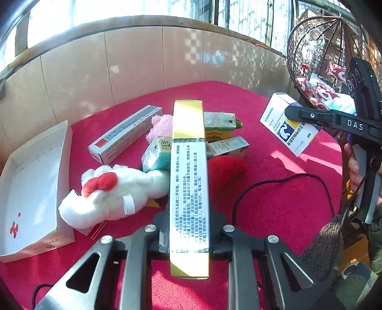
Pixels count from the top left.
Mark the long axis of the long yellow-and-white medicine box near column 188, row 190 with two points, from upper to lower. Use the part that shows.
column 188, row 99 and column 187, row 279
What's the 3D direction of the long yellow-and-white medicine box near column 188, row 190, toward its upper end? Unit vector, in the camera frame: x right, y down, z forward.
x=0.00, y=-0.90, z=0.43
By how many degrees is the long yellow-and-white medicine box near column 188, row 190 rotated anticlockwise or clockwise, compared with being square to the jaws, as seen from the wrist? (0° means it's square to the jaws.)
0°
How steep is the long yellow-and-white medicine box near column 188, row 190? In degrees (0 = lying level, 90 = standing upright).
22°
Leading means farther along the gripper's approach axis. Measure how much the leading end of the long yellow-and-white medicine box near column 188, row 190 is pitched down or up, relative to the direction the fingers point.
up by 52°
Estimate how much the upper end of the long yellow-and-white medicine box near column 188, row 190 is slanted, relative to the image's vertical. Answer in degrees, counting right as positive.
0
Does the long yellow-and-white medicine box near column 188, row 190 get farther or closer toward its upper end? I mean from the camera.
farther
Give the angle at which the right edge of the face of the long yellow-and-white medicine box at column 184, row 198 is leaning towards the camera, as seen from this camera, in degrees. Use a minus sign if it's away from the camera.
3
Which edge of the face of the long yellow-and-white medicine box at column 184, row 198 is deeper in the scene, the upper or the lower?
the upper edge
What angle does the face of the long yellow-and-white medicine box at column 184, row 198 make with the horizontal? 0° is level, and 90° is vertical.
22°
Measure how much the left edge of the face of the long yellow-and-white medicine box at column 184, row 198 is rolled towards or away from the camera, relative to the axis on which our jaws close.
away from the camera by 2°
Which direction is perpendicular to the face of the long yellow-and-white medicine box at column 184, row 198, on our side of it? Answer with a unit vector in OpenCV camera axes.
x=-0.01, y=-0.43, z=-0.90
